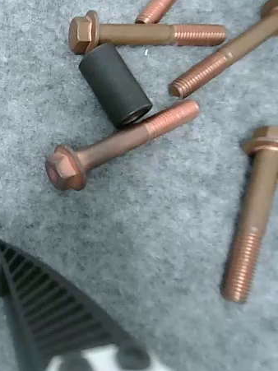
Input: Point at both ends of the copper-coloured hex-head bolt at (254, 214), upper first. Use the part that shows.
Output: (273, 126) and (234, 301)
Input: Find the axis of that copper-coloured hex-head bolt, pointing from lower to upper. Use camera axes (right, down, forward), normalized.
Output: x=0.25, y=-0.93, z=0.28
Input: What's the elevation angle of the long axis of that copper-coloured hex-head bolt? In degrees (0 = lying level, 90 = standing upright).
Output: 5 degrees
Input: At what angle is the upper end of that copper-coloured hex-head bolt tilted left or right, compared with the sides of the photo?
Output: right by 12 degrees
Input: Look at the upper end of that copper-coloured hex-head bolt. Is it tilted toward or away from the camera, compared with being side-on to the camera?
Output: away from the camera
